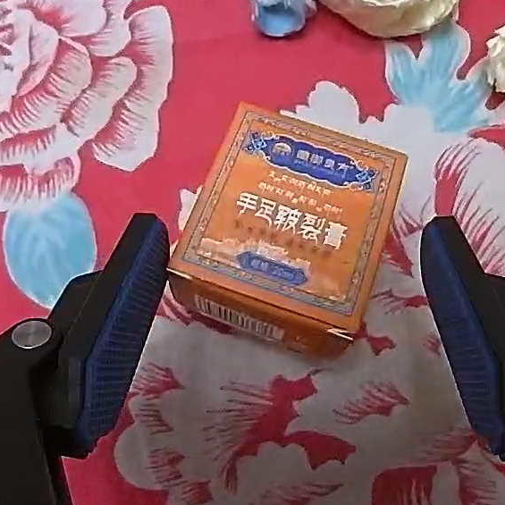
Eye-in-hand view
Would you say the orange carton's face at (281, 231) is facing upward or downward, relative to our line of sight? up
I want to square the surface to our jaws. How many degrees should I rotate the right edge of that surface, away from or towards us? turn it towards us by 1°
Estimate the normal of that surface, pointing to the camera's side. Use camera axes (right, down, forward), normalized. [-0.04, -0.30, -0.95]
